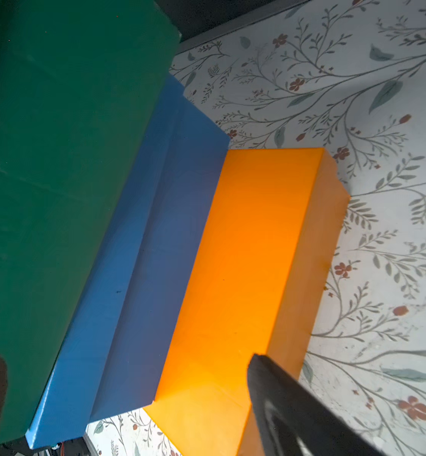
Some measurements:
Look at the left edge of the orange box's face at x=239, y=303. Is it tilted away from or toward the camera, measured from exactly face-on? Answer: away
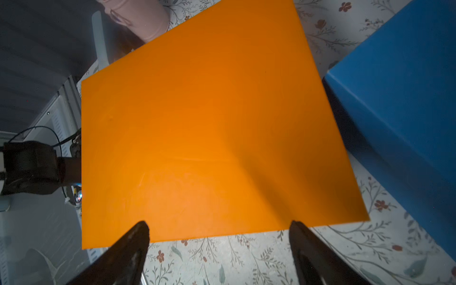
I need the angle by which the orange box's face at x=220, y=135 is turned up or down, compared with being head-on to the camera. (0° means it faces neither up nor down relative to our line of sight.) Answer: up by 10 deg
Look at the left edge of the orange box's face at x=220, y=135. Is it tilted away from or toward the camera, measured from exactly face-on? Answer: away
